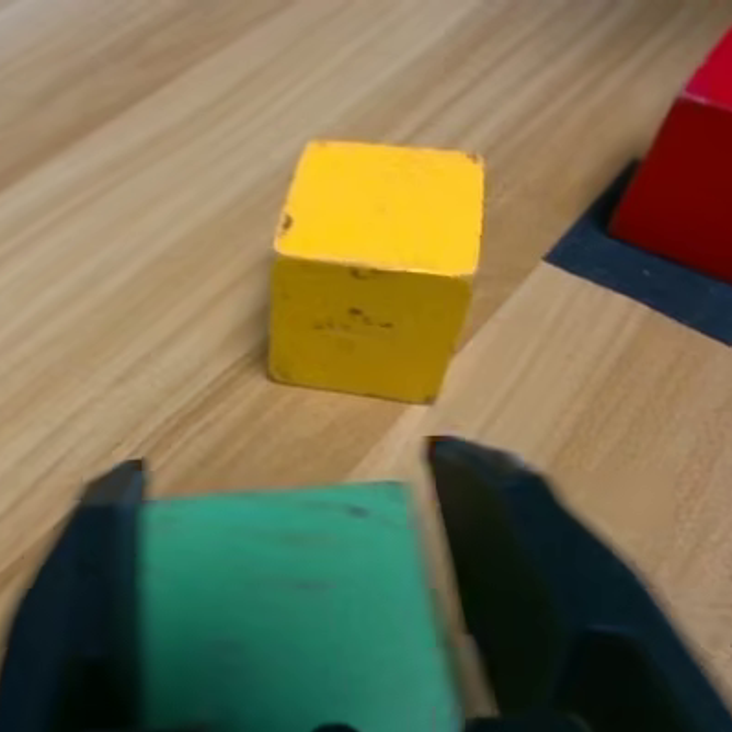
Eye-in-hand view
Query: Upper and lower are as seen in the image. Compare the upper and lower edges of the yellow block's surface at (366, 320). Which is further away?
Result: the lower edge
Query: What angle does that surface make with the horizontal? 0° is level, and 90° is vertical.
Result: 88°
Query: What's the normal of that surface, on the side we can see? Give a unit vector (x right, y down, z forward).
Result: (-0.10, 0.73, -0.68)
